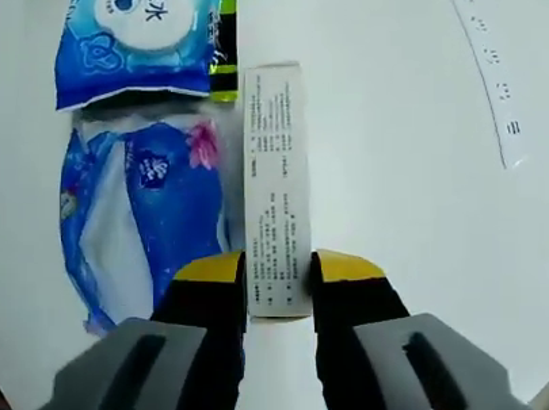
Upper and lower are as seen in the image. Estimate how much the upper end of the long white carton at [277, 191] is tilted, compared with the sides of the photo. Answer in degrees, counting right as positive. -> 0
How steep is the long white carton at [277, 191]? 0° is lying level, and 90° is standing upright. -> 5 degrees
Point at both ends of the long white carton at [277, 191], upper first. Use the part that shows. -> [278, 63] and [277, 319]
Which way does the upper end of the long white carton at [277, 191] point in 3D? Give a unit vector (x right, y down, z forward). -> x=0.00, y=-1.00, z=0.06
